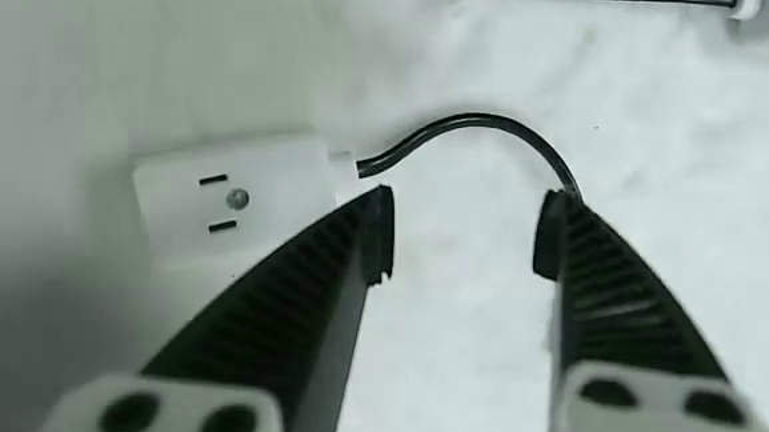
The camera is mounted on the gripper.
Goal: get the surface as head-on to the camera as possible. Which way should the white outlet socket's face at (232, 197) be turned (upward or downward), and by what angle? Turn it 6° up.
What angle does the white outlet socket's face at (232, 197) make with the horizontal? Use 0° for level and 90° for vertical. 0°.
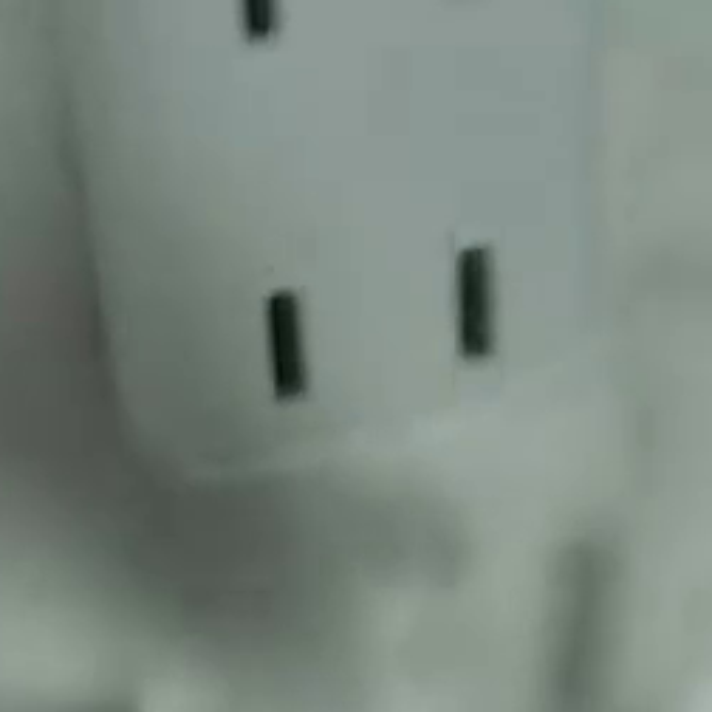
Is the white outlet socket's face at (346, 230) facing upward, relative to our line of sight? No.
